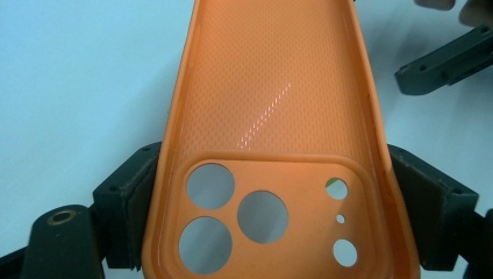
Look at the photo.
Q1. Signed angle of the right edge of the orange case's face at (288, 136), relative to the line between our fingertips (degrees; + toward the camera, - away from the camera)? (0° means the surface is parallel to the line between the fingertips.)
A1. 0

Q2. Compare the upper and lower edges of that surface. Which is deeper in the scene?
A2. The upper edge

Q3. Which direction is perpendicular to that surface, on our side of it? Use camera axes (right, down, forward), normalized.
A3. x=0.00, y=-0.47, z=-0.88

